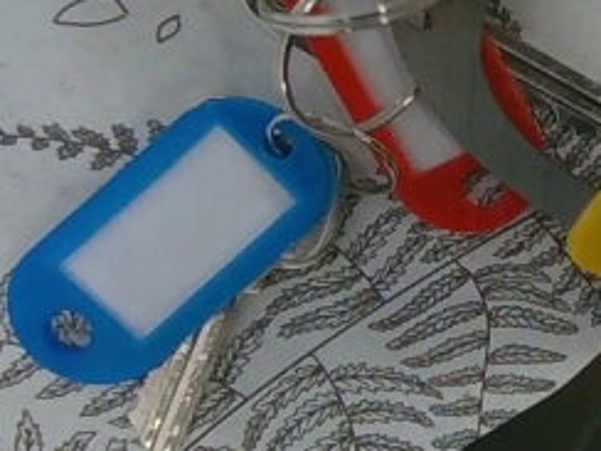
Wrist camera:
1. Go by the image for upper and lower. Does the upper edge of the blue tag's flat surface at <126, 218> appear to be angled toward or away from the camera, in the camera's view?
toward
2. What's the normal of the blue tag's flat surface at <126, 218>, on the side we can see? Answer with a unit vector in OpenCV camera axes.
(-0.23, 0.25, -0.94)
